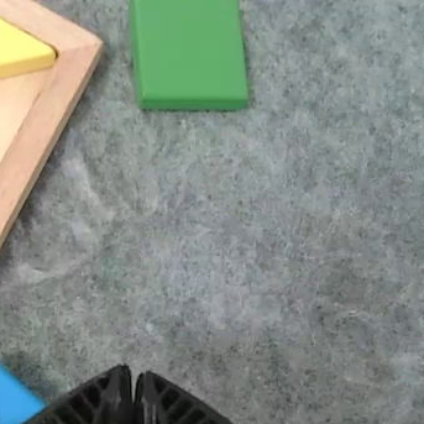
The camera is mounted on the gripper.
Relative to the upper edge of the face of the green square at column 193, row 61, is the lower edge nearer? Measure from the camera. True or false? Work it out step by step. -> Normal (right, down, forward): (0.29, -0.24, -0.93)
Result: True
